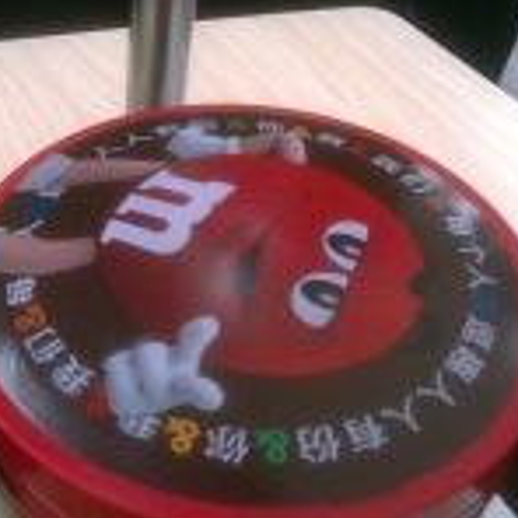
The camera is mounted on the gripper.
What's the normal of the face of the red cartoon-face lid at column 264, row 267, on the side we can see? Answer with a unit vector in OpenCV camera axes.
x=0.11, y=-0.70, z=-0.70
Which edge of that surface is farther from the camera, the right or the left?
right
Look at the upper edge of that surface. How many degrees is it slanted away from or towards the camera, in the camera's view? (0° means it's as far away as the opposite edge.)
away by 44°
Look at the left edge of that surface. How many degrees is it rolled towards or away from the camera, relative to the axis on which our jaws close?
towards by 1°
